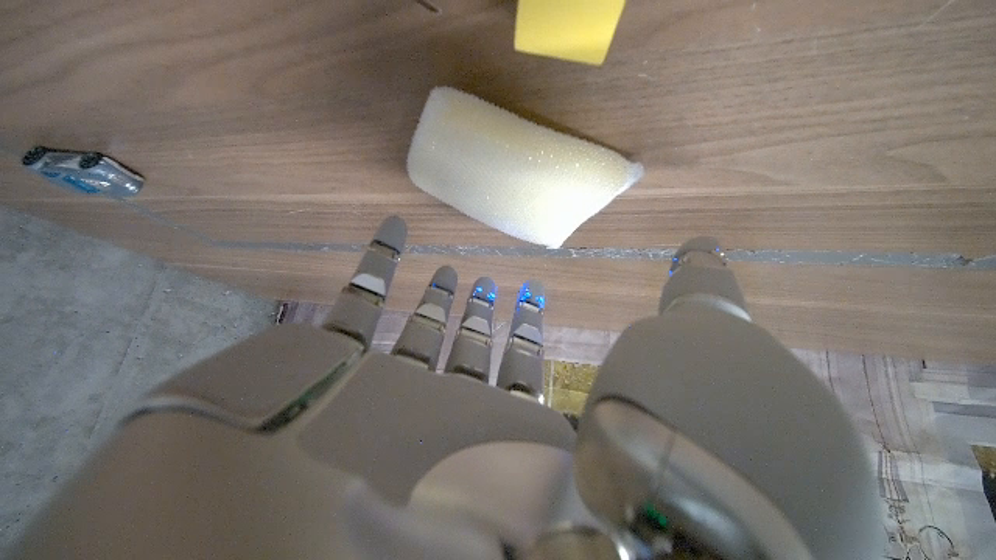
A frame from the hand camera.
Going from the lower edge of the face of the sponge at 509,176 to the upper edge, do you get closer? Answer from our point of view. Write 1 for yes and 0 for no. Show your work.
Normal (right, down, forward): x=-0.13, y=0.90, z=-0.42
Result: 1
